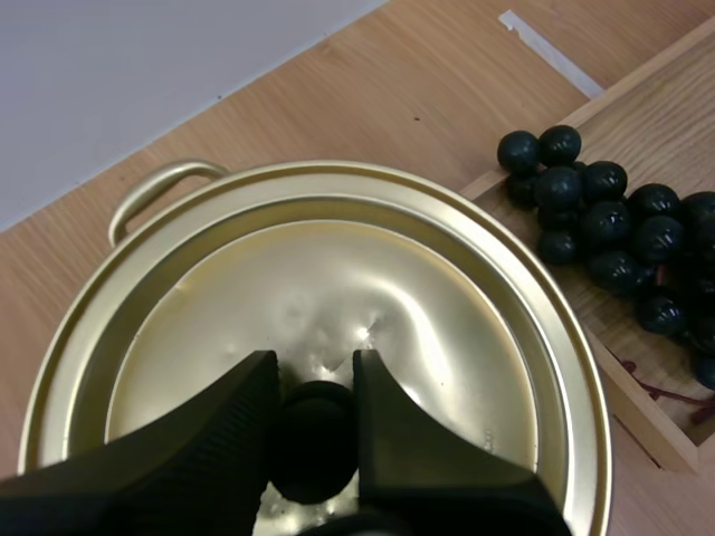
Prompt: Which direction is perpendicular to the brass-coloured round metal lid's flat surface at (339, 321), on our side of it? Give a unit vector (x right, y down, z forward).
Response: [-0.02, -0.18, -0.98]

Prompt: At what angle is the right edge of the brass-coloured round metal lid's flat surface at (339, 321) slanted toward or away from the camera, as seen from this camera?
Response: Toward by 4 degrees

